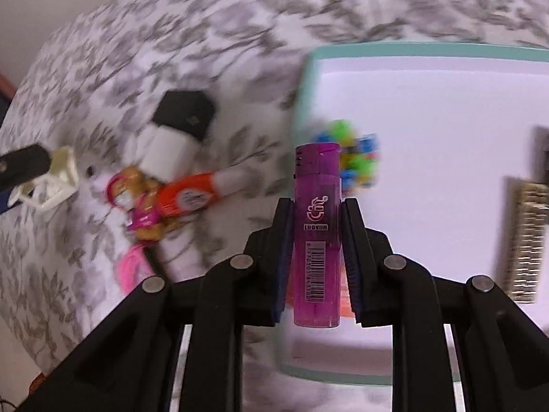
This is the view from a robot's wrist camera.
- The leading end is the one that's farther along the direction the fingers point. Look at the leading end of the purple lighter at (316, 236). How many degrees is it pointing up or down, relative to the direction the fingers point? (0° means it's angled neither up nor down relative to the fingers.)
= Up by 57°.
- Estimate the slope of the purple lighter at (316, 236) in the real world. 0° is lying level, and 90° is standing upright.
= 10°.
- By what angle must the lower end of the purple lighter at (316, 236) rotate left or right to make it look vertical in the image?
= Turn it left by 2°.
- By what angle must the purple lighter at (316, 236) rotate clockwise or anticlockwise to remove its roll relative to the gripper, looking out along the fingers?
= Turn it clockwise by 2°.
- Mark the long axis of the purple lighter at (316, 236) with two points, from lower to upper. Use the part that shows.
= (318, 327) and (313, 143)
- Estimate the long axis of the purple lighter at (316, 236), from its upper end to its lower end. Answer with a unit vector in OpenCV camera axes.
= [0.00, 1.00, -0.06]
